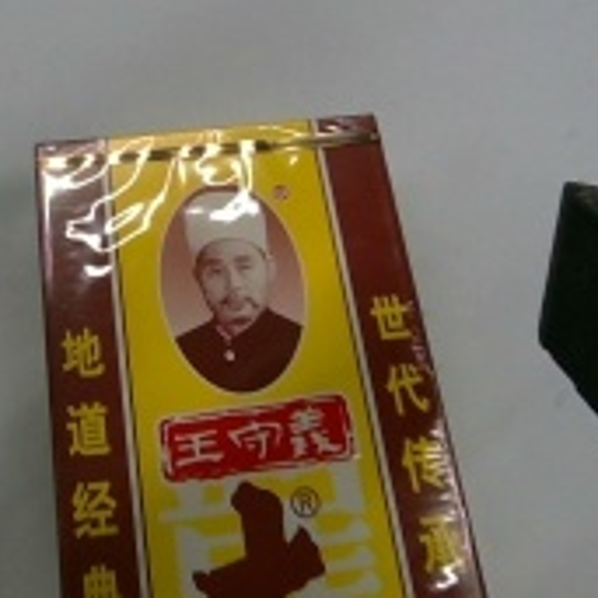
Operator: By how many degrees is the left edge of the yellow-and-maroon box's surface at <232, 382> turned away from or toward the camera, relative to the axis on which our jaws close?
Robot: Toward by 4 deg.
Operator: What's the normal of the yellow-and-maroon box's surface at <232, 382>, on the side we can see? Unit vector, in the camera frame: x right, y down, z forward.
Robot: (0.21, -0.22, -0.95)
